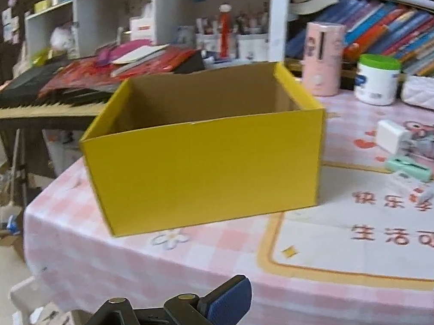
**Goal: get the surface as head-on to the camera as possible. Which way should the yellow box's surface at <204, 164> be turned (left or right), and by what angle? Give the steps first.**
Normal (right, down, forward): (0.07, 0.50, -0.86)
Result: Turn it 2° left.

